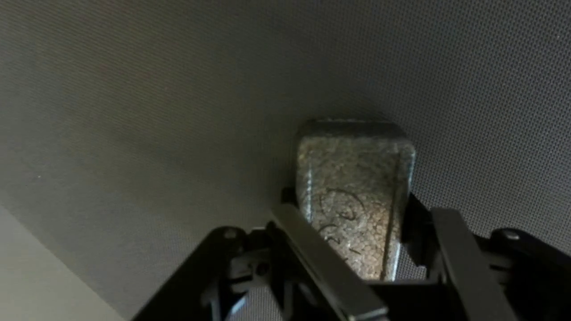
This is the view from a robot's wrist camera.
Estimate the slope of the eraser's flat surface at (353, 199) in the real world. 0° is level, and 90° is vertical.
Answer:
6 degrees
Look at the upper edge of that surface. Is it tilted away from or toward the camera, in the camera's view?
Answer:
Toward
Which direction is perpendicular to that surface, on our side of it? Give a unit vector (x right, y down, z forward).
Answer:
[-0.07, 0.35, -0.93]
